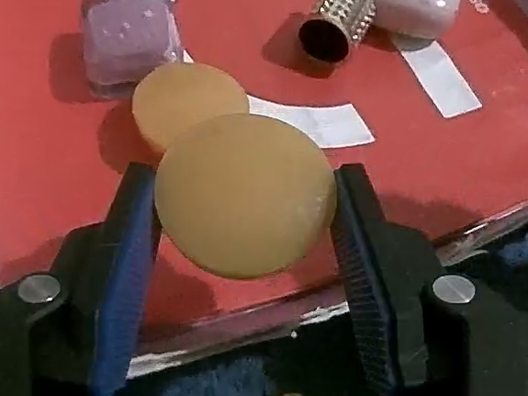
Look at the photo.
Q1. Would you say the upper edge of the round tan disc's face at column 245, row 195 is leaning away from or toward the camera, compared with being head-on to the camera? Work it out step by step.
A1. Normal (right, down, forward): x=0.13, y=-0.37, z=-0.92
Result: away from the camera

